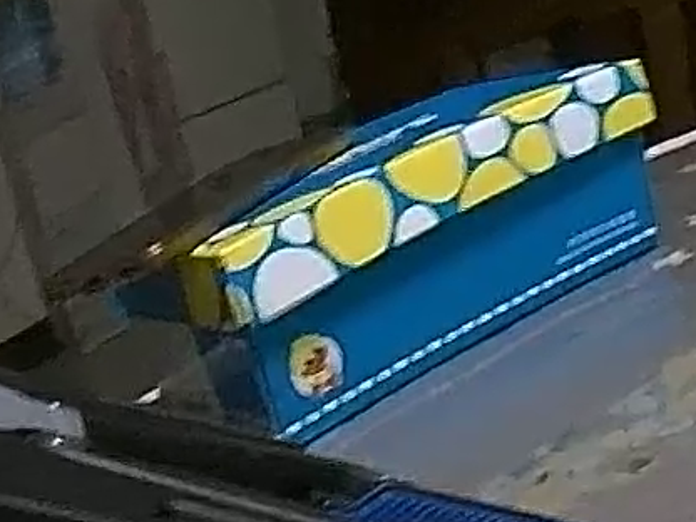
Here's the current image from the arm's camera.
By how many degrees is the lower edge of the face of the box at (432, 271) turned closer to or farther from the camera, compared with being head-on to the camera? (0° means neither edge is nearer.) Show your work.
Normal (right, down, forward): [0.50, 0.13, -0.86]
Result: 10° farther from the camera
